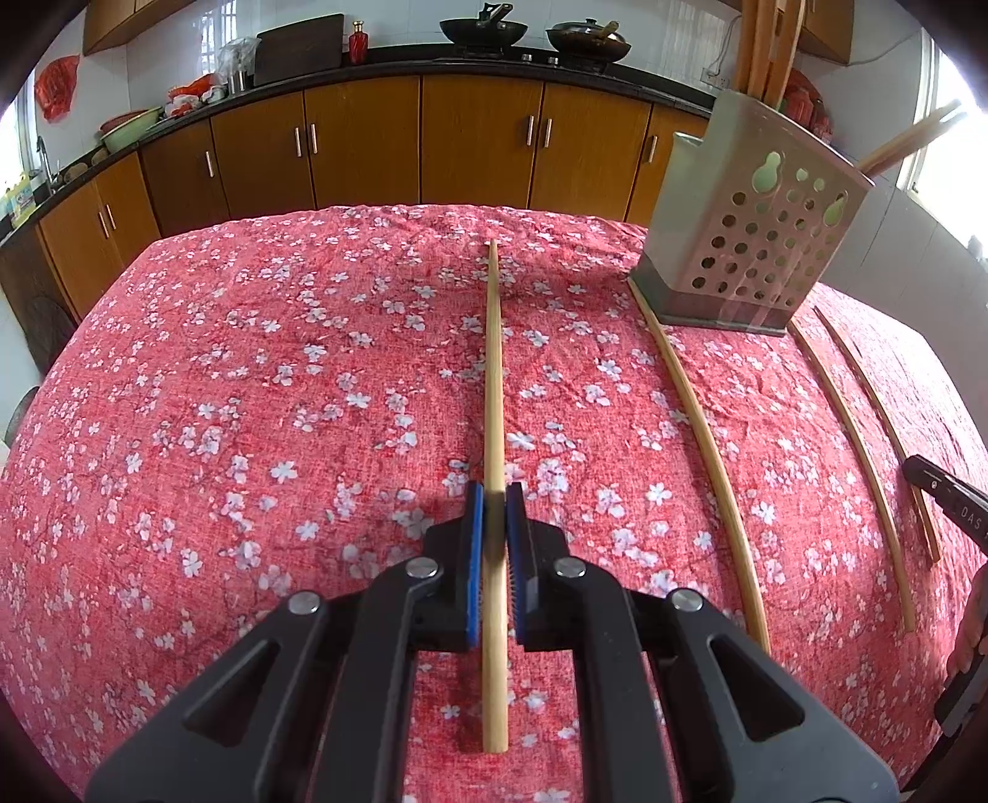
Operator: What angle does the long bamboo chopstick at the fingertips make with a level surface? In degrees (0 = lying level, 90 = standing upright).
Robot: 0 degrees
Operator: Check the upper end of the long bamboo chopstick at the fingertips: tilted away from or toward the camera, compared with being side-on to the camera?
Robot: Away
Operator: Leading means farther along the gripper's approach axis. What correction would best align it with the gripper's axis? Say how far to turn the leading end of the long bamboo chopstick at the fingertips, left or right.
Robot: 0 degrees
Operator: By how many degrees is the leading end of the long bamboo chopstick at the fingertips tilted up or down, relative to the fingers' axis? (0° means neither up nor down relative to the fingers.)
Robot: Up by 37 degrees
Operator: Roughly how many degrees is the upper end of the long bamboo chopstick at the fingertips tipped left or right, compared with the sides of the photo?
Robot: 0 degrees
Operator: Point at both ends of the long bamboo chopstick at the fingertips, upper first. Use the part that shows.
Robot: (493, 239) and (494, 753)
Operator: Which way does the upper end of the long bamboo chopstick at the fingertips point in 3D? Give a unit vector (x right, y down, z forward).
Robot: x=0.00, y=-0.78, z=0.62
